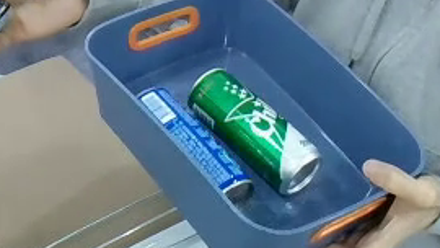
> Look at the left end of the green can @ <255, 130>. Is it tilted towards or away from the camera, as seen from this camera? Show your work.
Ends: left <196, 82>; right <311, 180>
Axis, right to left (right, down, forward): [-0.70, -0.61, 0.38]
Result: away
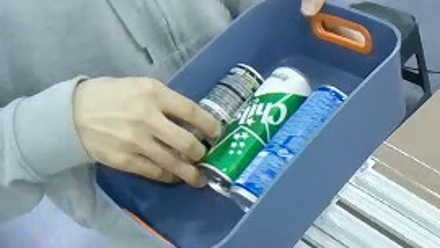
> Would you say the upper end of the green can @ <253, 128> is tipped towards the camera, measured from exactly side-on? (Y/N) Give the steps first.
Ends: upper <300, 73>; lower <209, 186>
Axis, lower to upper (right, down, forward): [0.58, -0.71, 0.40]
Result: N
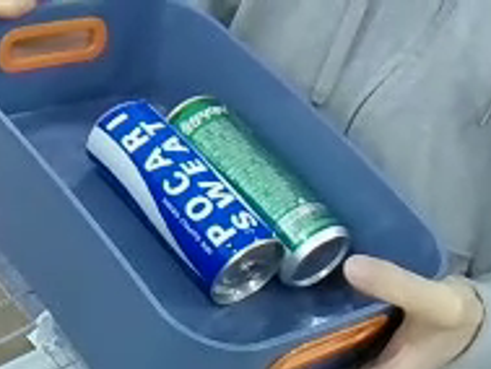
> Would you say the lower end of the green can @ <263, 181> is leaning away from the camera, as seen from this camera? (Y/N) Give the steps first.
Ends: lower <337, 267>; upper <186, 99>
Axis, upper to lower (right, down, forward): [0.57, 0.67, -0.48]
Result: N
